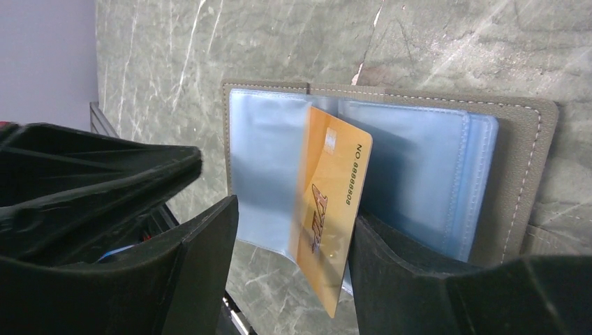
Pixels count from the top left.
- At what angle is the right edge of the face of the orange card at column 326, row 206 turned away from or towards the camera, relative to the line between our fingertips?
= Towards by 60 degrees
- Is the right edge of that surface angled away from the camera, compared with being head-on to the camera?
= No
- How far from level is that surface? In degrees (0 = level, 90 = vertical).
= 15 degrees
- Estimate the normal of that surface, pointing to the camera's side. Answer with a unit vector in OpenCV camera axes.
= x=-0.87, y=0.04, z=-0.48
